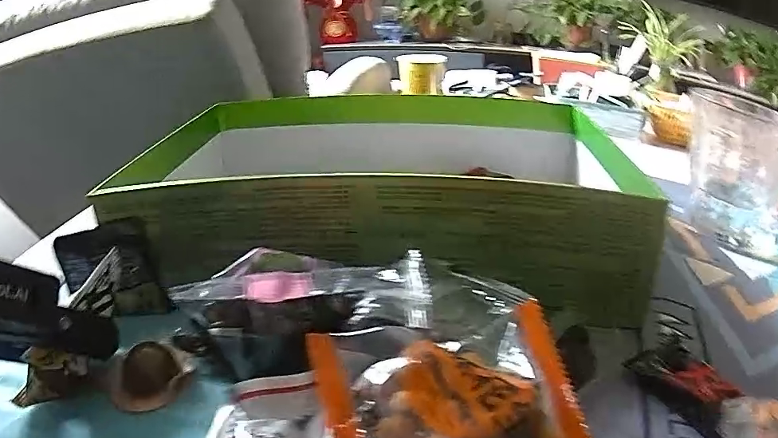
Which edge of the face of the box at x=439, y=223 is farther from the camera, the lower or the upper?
Lower.

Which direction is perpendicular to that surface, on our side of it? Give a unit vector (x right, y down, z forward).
x=-0.08, y=0.36, z=-0.93

